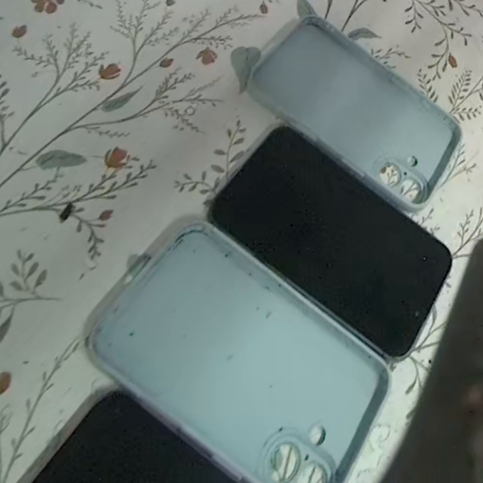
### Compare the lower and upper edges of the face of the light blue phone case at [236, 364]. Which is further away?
Upper.

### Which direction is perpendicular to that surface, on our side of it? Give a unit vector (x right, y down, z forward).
[0.11, -0.30, -0.95]

